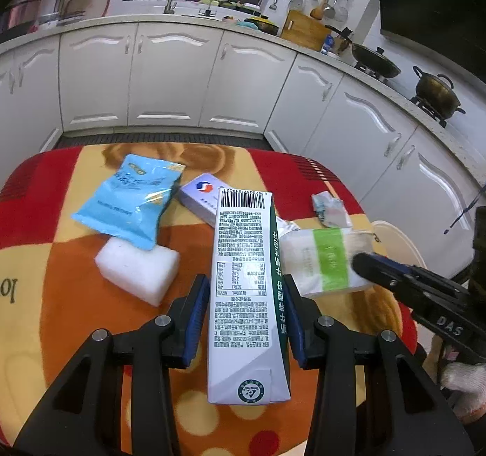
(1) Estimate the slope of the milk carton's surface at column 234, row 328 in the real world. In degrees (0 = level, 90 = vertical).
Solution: 13 degrees.
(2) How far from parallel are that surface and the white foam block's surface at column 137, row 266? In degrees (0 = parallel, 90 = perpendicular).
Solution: 11 degrees.
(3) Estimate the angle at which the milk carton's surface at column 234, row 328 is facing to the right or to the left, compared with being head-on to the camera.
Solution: To the right by 3 degrees.
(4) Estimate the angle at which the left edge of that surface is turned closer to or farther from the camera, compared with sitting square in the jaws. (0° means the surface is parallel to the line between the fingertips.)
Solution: Closer to the camera by 4 degrees.
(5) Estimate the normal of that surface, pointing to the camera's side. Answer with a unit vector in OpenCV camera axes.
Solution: (0.09, -0.54, -0.83)
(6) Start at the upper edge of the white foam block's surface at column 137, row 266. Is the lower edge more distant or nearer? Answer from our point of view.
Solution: Nearer.
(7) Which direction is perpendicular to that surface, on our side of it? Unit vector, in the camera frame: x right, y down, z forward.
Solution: (0.26, -0.59, -0.76)
